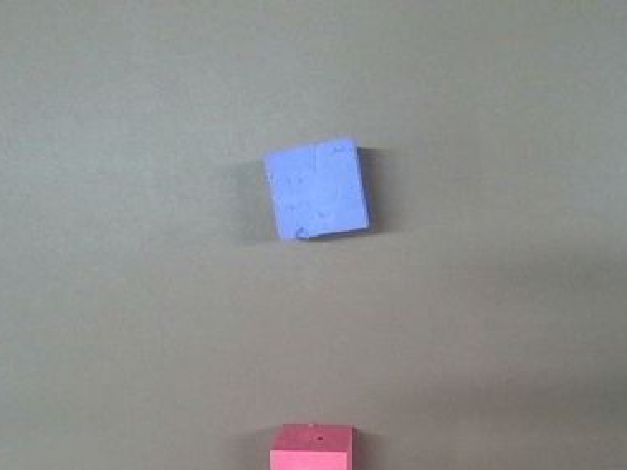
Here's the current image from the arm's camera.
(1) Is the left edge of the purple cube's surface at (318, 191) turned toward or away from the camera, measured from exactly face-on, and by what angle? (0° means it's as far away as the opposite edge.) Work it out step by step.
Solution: Normal (right, down, forward): x=-0.12, y=0.03, z=-0.99
Result: 6° away
